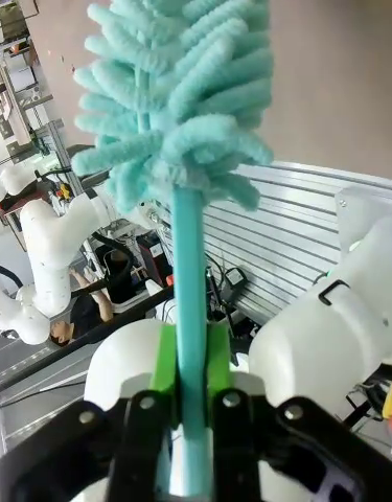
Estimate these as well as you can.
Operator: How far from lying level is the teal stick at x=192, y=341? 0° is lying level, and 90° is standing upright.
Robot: 26°
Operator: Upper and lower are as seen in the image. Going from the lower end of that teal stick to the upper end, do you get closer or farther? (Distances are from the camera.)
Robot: closer
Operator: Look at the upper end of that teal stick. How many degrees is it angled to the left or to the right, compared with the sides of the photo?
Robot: 1° left
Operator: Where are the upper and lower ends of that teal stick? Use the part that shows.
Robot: x=187, y=187 and x=195, y=495
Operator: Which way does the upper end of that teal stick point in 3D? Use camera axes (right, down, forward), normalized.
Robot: [-0.03, -1.00, -0.09]
